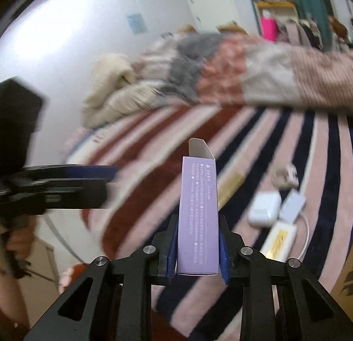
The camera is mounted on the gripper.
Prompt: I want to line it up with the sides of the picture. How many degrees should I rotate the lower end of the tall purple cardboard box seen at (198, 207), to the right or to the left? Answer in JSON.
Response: {"turn": "none", "degrees": 0}

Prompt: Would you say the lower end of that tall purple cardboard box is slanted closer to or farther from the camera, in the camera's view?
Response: closer

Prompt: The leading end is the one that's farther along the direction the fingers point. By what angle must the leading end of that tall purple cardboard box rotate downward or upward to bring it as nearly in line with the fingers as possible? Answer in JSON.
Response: {"turn": "down", "degrees": 46}

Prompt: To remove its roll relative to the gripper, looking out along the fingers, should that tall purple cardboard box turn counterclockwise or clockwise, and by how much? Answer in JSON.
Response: {"turn": "CCW", "degrees": 1}

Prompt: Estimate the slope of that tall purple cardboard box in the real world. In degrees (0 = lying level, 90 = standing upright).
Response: 11°

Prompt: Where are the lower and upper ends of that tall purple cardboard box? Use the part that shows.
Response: (198, 275) and (199, 138)

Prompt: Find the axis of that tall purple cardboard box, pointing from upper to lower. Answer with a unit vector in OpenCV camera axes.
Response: (-0.08, 0.84, -0.53)

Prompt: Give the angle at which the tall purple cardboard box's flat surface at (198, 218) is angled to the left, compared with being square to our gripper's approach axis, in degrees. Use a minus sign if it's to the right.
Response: -6

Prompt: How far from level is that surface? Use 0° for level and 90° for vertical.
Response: 22°

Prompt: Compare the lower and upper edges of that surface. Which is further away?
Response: upper

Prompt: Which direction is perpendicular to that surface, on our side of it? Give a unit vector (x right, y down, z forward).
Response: (-0.02, -0.53, -0.85)

